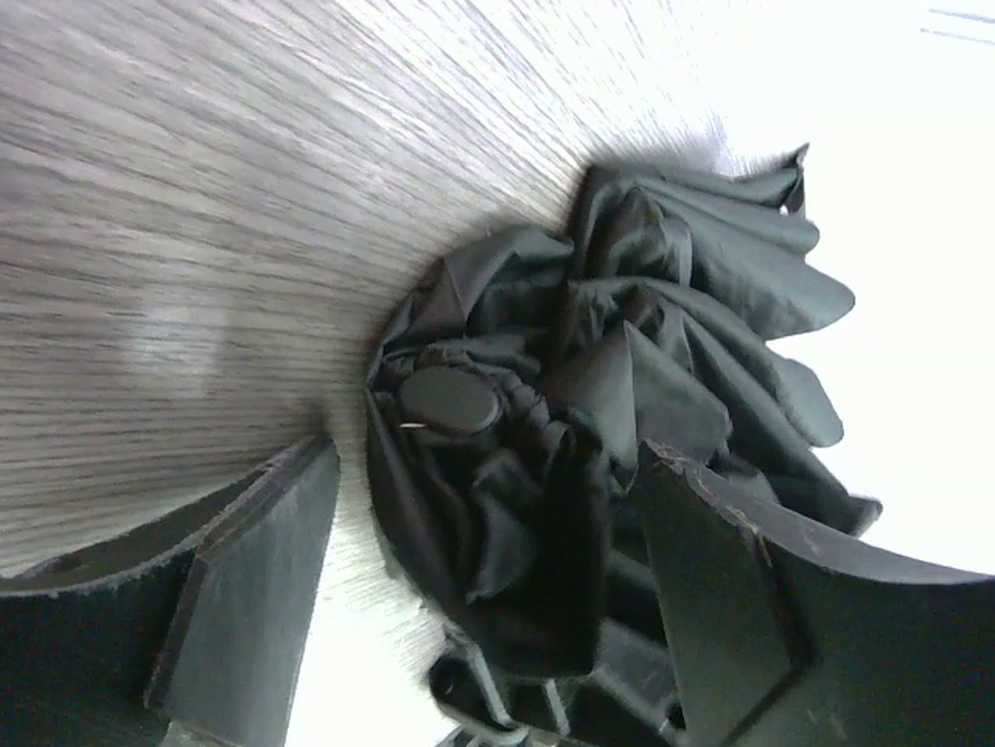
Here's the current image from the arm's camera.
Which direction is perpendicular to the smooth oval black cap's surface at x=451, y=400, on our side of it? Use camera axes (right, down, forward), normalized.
[0.00, -0.63, -0.77]
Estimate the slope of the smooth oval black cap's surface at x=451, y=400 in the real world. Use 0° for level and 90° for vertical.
87 degrees
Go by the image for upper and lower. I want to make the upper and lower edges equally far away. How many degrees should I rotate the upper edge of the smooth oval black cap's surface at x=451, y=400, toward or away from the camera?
Turn it 37 degrees toward the camera
